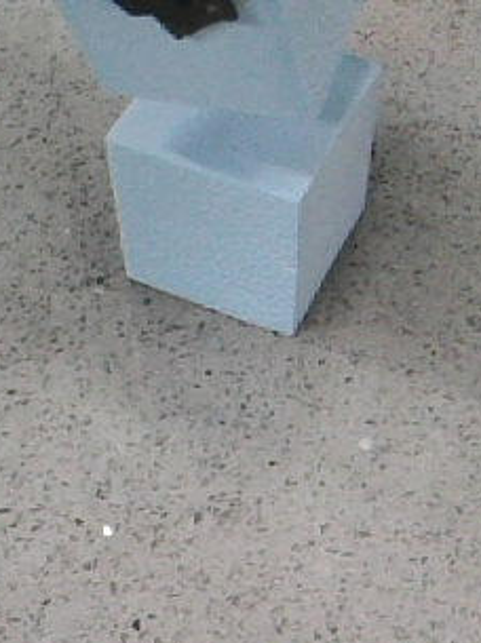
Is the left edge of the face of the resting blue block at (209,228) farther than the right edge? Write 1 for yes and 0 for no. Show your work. Normal (right, down, forward): x=-0.42, y=0.72, z=-0.56
Result: 1
